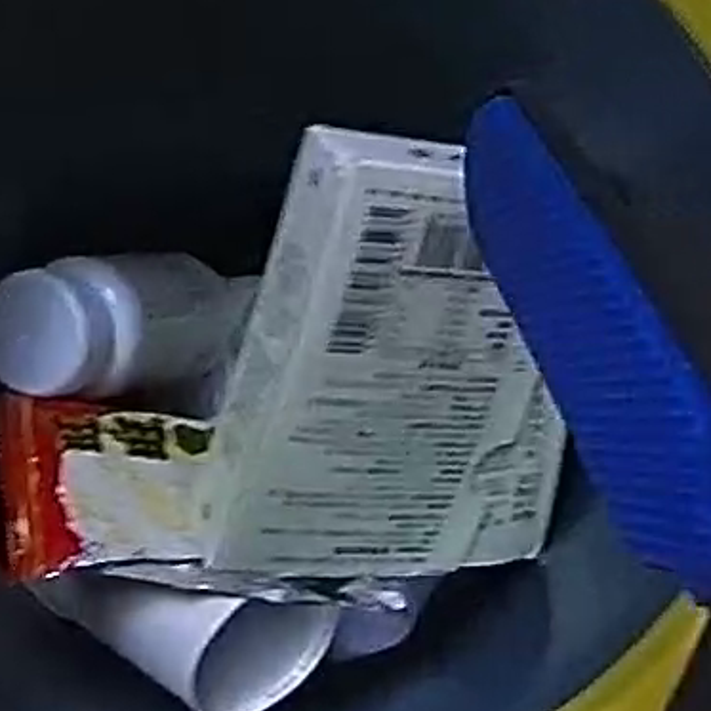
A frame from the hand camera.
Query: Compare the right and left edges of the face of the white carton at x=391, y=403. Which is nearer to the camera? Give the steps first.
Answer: Normal (right, down, forward): (0.33, 0.43, -0.84)
Result: Left.
